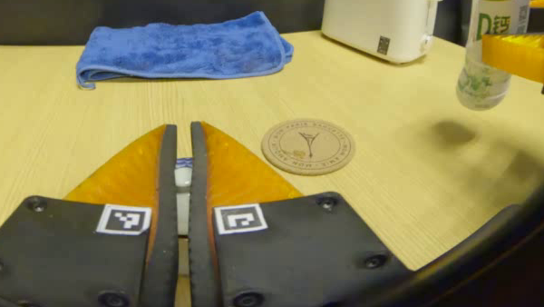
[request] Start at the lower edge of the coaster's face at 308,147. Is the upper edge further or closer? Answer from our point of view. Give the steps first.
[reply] Normal (right, down, forward): x=0.13, y=-0.70, z=-0.71
Result: Further.
